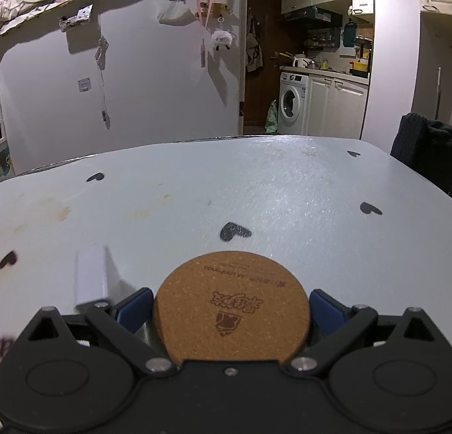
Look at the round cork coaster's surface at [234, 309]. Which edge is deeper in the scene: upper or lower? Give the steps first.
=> Normal (right, down, forward): (-0.02, -0.80, -0.60)
Result: upper
